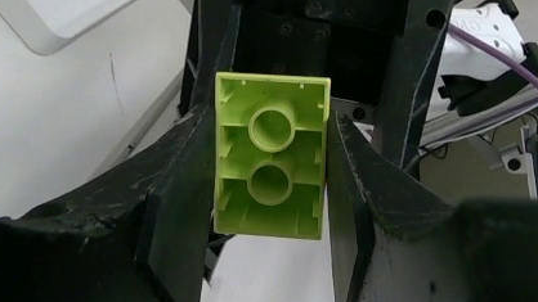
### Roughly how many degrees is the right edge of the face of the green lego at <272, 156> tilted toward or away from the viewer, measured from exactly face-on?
toward by 7 deg

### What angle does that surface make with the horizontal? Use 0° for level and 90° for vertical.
70 deg

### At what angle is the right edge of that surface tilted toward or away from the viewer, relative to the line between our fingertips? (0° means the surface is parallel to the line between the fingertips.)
toward by 4 deg

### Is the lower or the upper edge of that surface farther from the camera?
lower

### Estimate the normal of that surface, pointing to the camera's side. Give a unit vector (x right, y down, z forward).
[-0.13, 0.17, -0.98]

